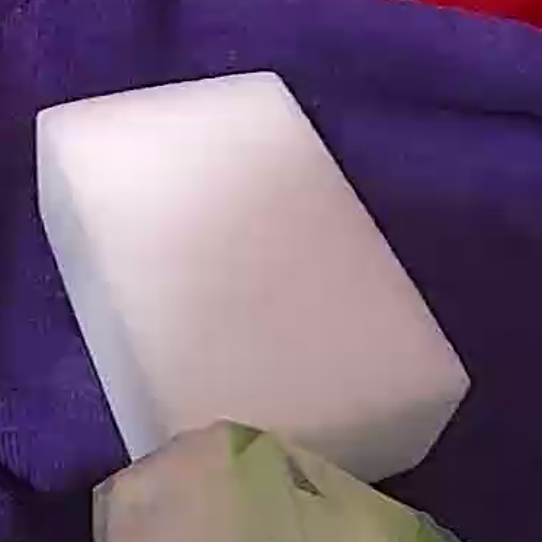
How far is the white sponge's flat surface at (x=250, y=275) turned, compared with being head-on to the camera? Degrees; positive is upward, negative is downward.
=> 37
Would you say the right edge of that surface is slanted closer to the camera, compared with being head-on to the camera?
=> No
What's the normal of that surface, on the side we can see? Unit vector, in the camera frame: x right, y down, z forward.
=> [0.16, -0.61, -0.78]
